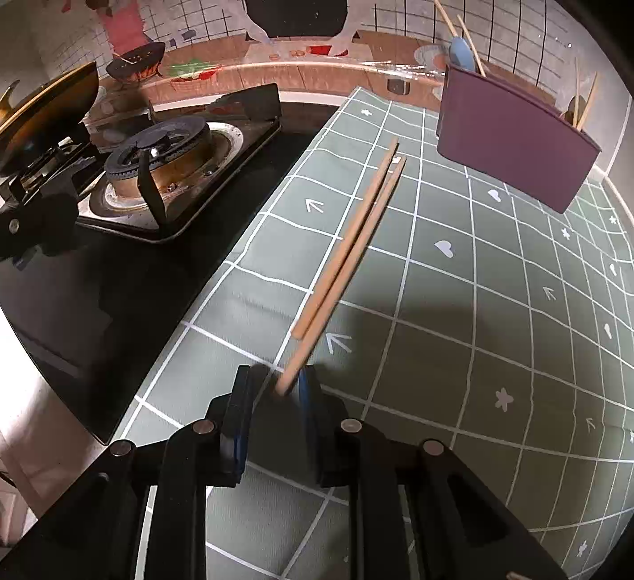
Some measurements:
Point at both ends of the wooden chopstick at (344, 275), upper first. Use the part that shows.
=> (403, 155) and (278, 393)
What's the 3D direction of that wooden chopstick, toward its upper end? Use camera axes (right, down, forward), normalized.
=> (0.44, -0.74, 0.51)
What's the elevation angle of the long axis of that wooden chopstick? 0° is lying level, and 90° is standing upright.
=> 1 deg.
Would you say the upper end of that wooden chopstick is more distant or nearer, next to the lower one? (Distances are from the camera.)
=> More distant.
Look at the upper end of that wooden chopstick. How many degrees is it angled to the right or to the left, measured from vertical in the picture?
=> 28 deg right.
